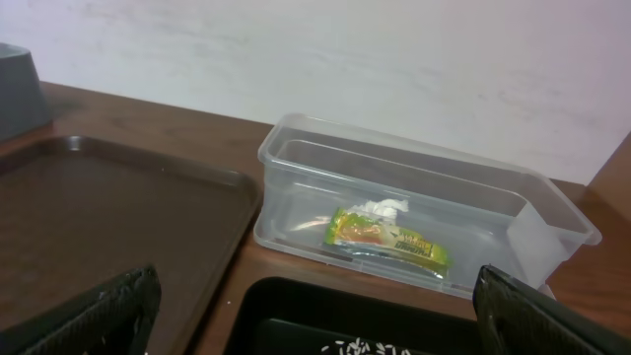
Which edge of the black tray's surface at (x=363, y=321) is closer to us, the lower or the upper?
The upper edge.
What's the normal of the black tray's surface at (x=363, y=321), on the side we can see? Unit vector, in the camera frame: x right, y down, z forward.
(-0.09, 0.38, -0.92)
